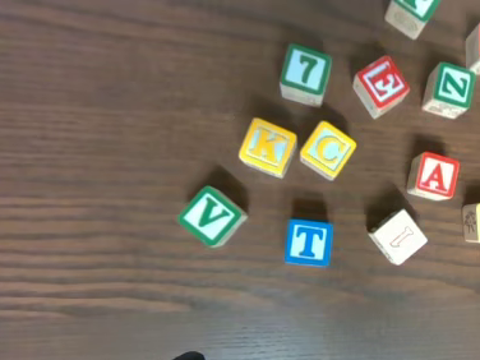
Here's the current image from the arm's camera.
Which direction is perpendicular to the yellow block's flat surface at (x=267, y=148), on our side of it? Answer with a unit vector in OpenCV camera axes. [-0.13, -0.09, -0.99]
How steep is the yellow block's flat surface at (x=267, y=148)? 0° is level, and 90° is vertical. 1°
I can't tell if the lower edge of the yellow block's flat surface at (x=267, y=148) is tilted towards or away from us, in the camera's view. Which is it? towards us
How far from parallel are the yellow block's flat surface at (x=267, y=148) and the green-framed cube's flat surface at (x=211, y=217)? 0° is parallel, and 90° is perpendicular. 1°
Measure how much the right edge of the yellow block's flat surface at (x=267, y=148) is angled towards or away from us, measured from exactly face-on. 4° towards us
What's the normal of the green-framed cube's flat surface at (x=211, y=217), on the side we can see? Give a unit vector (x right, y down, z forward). [-0.14, -0.11, -0.98]
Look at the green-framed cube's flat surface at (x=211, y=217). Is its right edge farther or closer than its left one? closer
